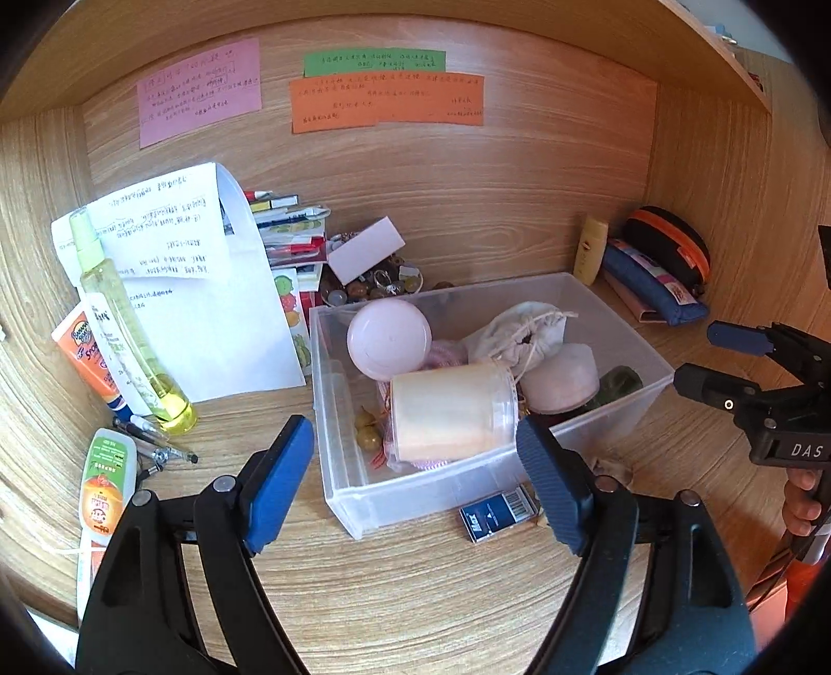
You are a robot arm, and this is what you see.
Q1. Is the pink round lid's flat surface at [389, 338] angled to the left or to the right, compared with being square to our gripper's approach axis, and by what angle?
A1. 5 deg right

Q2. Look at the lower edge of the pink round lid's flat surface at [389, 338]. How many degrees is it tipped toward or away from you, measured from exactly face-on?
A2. 3 deg toward

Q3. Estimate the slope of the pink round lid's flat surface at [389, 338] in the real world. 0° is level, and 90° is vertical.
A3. 47 deg

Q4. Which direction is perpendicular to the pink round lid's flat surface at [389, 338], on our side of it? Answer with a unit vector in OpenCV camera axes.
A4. x=0.10, y=-0.06, z=-0.99

